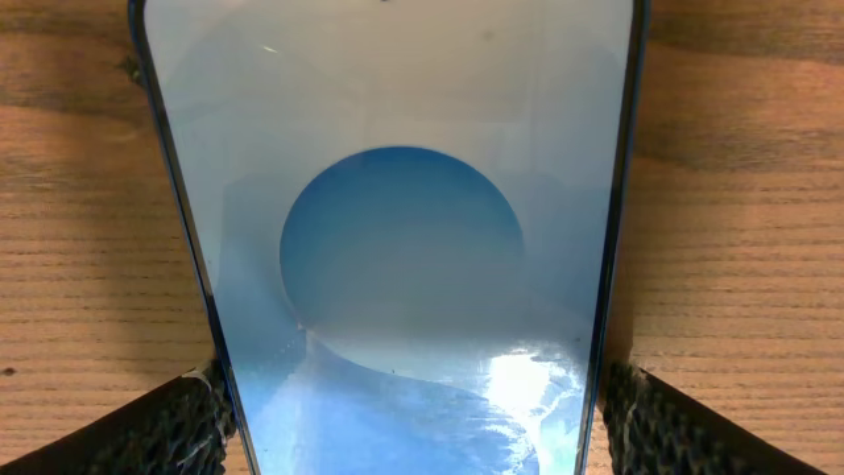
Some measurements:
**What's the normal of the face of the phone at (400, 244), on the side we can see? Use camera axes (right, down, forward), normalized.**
x=-0.01, y=0.37, z=-0.93

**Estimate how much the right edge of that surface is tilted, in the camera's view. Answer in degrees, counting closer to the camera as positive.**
3

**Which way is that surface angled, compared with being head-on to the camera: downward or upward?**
Down.

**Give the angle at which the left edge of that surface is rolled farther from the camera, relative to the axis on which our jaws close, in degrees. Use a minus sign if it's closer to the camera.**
0

